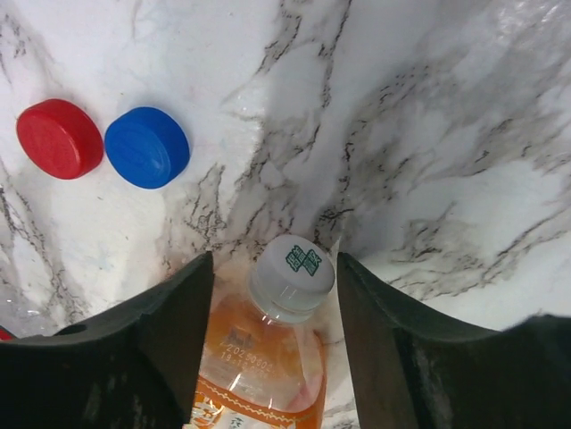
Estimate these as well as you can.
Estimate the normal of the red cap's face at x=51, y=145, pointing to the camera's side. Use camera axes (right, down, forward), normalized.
x=-0.20, y=0.55, z=-0.81
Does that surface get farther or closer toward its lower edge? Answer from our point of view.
Farther.
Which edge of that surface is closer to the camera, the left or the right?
The right edge.
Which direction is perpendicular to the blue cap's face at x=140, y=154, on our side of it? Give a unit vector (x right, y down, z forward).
x=-0.21, y=0.54, z=-0.82
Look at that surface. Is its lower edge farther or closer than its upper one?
Farther.
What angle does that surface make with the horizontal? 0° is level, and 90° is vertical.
3 deg.
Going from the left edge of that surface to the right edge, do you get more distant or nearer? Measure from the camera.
Nearer.
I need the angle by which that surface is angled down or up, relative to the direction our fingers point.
16 deg up.
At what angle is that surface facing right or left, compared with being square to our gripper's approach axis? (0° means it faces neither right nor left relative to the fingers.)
12 deg left.
